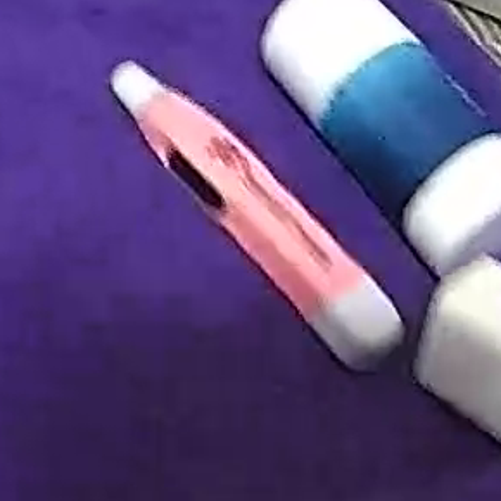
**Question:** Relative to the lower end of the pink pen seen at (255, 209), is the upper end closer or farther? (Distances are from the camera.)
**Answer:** farther

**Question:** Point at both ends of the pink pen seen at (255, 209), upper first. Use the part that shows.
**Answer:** (117, 69) and (386, 356)

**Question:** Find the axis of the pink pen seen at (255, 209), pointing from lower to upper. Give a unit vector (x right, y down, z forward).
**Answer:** (-0.65, -0.70, 0.29)

